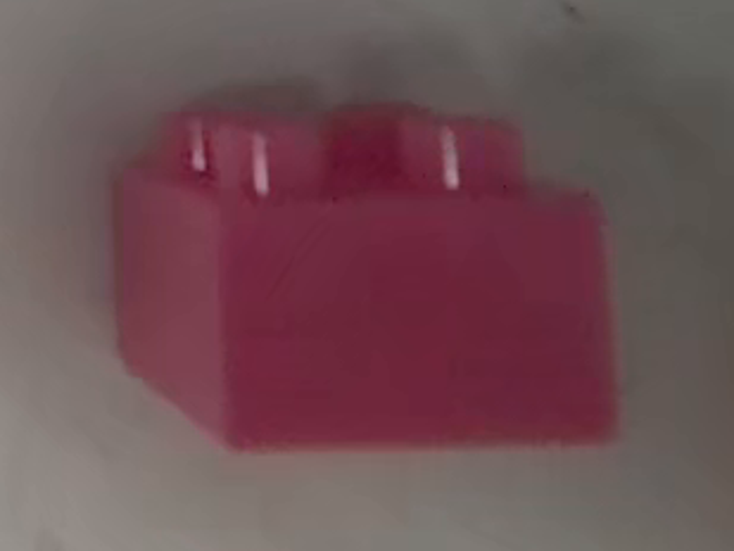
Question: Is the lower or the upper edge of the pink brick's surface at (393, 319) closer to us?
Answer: Upper.

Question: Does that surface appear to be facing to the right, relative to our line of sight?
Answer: Yes.

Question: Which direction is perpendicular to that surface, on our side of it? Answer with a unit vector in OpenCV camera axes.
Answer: x=0.37, y=0.15, z=-0.92

